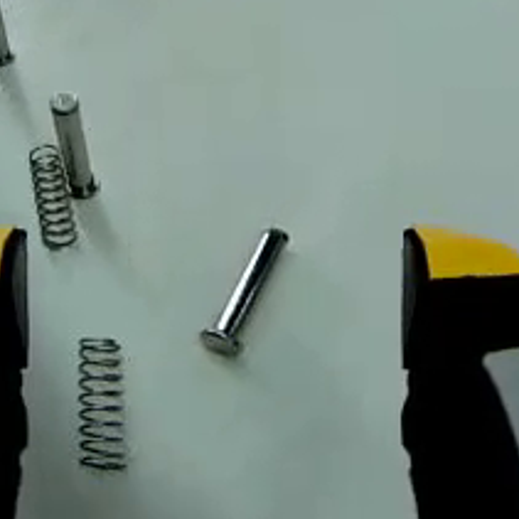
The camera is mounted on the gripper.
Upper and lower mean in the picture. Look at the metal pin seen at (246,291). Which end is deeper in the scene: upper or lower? upper
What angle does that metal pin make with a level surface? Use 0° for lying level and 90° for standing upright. 3 deg
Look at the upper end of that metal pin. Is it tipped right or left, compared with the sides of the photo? right
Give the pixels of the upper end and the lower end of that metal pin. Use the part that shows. (278,230) and (213,352)
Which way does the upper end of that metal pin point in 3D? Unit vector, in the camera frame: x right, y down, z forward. (0.37, -0.77, 0.52)
